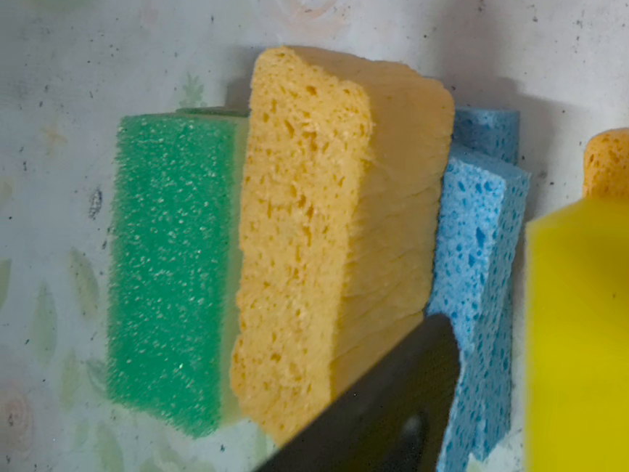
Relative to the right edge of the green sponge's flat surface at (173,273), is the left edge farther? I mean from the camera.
Yes.
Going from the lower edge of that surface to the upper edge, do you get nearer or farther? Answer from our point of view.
Nearer.
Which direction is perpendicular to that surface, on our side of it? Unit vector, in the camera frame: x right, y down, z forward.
(-0.80, 0.19, -0.56)
